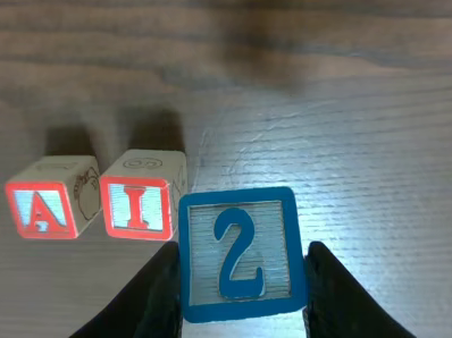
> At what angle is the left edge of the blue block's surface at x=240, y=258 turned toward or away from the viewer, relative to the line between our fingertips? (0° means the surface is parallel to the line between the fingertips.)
3 deg away from the viewer.
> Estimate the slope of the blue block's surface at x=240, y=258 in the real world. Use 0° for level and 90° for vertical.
43 deg.
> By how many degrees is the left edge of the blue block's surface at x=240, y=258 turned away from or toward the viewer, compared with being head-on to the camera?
2 deg away from the viewer.
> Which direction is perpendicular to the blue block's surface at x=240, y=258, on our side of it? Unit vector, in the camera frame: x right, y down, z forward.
(-0.07, -0.32, -0.95)
